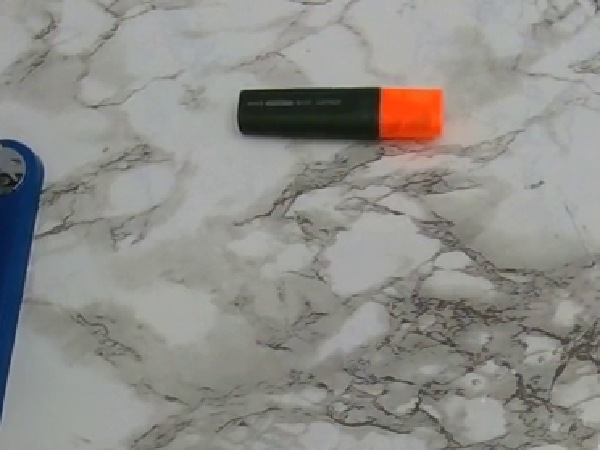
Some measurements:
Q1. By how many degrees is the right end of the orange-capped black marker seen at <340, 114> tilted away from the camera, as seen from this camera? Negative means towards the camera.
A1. -5

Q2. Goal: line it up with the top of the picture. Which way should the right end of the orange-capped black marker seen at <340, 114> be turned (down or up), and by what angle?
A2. Turn it up by 3°.

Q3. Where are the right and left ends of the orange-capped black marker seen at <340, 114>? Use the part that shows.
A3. <443, 118> and <237, 109>

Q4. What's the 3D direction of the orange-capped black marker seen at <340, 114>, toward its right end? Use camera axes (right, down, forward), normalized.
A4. [0.99, 0.04, -0.15]

